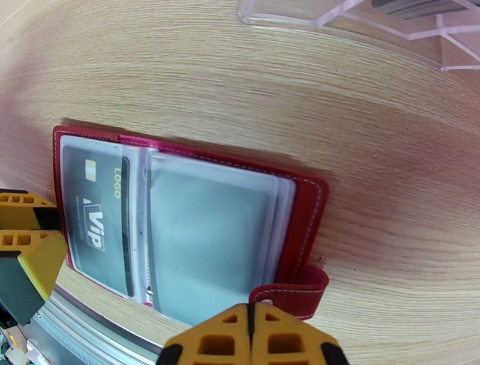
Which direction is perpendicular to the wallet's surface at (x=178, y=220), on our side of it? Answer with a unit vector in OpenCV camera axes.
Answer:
(-0.25, 0.21, -0.95)
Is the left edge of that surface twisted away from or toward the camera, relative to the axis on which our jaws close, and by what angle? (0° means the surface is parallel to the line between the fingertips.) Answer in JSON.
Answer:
{"direction": "away", "degrees": 12}
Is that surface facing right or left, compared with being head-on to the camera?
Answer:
left
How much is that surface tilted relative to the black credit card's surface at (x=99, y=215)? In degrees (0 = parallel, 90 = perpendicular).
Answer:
2 deg
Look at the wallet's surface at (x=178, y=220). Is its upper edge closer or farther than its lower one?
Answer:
closer
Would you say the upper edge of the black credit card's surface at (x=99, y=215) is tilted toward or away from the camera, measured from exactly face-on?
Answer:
toward
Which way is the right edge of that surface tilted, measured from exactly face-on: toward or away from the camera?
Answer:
toward
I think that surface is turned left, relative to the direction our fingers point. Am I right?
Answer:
yes
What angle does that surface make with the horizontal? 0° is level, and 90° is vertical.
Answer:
1 deg
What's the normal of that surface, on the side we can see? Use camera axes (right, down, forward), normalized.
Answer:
(-0.22, 0.23, -0.95)
